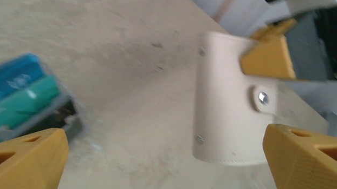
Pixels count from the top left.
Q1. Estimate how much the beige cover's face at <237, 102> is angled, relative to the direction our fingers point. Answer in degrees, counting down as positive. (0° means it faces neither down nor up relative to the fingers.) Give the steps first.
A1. Normal (right, down, forward): x=0.33, y=-0.02, z=-0.94
Fingers: x=-0.02, y=-0.59, z=0.81
Result: -37

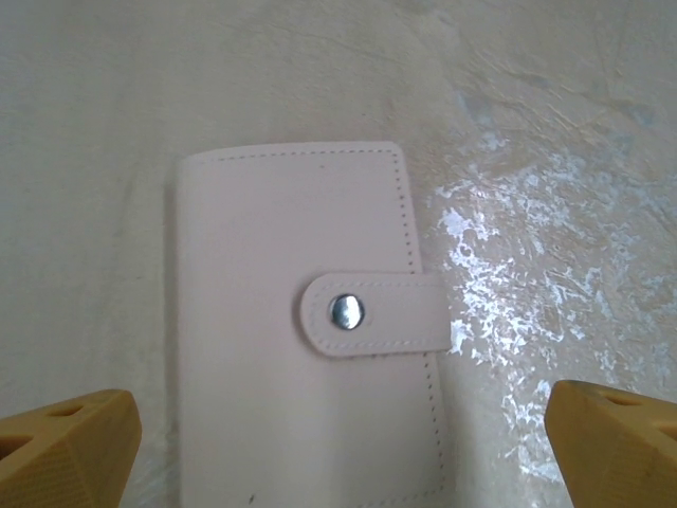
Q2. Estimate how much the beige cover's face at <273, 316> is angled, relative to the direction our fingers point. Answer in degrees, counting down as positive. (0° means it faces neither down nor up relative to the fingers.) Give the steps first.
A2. Normal (right, down, forward): x=0.03, y=-0.16, z=-0.99
Fingers: x=0.00, y=-0.44, z=0.90
Result: -36

